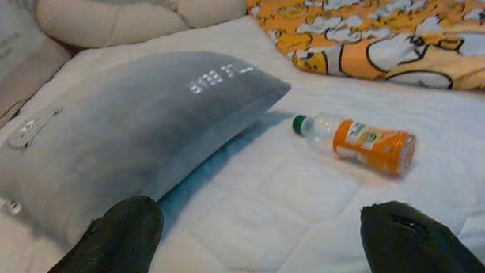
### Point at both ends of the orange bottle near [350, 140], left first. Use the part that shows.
[293, 121] and [412, 160]

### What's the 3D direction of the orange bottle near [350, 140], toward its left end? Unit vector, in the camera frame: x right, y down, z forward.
x=-0.58, y=-0.26, z=0.77

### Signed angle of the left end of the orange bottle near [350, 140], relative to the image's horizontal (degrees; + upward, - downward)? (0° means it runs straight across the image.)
18

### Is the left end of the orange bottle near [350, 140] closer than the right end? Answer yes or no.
no

